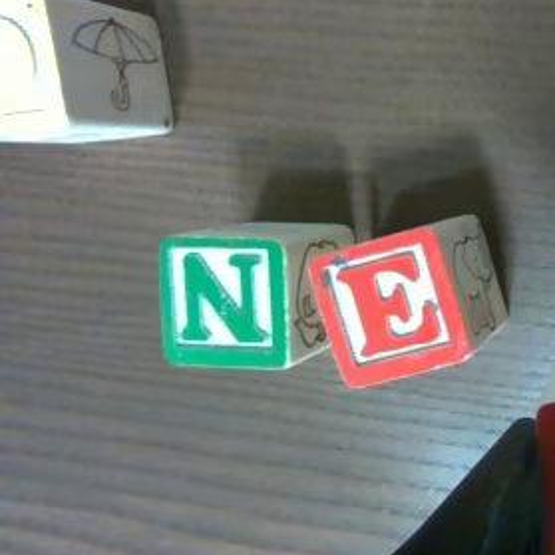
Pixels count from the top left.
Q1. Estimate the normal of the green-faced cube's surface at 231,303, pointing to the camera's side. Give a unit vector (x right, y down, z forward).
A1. x=-0.54, y=0.15, z=-0.83

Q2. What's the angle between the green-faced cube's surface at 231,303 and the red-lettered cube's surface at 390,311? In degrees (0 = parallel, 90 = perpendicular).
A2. 1°

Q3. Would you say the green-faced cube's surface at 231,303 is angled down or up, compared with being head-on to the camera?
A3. down

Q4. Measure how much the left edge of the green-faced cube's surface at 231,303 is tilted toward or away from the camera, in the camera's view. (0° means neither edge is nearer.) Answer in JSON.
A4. {"direction": "away", "degrees": 36}

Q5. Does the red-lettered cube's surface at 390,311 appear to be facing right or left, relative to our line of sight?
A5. left

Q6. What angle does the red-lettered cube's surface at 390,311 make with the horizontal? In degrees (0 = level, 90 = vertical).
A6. 2°

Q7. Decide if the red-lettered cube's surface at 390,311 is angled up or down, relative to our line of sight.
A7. down

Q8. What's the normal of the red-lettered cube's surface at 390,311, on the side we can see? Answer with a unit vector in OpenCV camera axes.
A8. x=-0.53, y=0.15, z=-0.84

